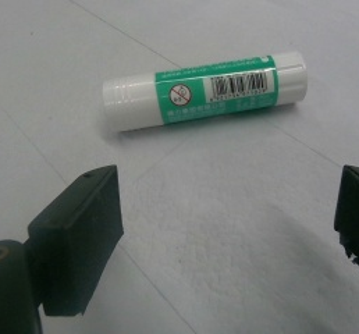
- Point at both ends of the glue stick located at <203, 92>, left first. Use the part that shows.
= <103, 111> and <306, 74>
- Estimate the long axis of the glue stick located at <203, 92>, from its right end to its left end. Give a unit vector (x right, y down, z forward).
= (-0.98, 0.18, 0.06)
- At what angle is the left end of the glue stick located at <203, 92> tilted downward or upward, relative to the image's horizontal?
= down by 10°
